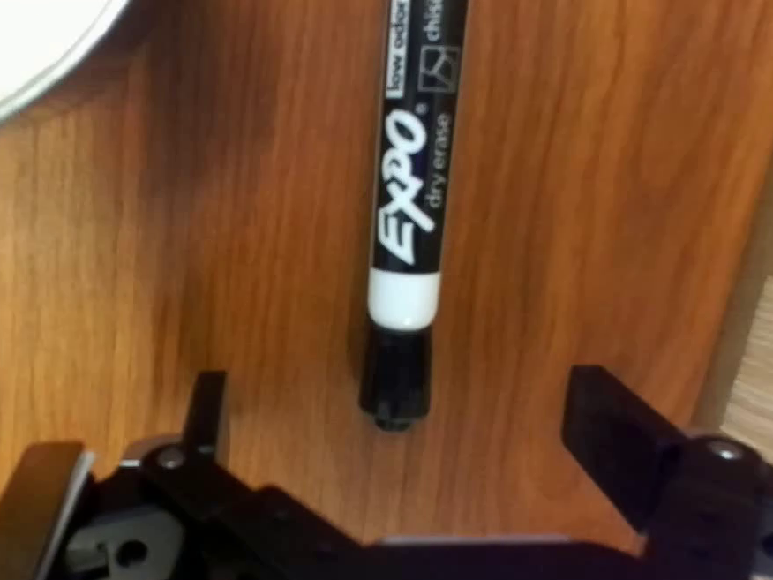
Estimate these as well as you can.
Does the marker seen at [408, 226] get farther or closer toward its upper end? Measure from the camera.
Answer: closer
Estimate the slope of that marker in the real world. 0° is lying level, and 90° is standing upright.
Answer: 1 degree
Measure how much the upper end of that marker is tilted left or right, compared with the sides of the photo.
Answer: 4 degrees right
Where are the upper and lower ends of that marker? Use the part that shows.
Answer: [426, 0] and [392, 431]
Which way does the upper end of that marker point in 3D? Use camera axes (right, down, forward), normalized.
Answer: [0.06, -0.97, -0.25]
